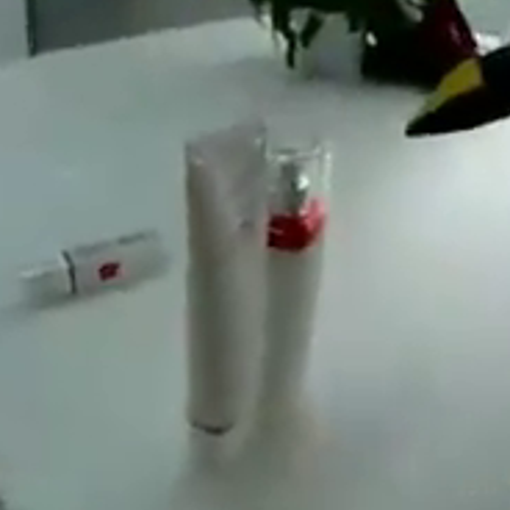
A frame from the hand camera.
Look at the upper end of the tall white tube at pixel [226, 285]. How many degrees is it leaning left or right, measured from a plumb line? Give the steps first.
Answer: Ends: upper [227, 125]; lower [222, 445]
Axis, lower to upper (right, down, forward): x=0.03, y=-0.87, z=-0.49
Up: x=0.06, y=-0.86, z=-0.51
Result: left by 1 degree
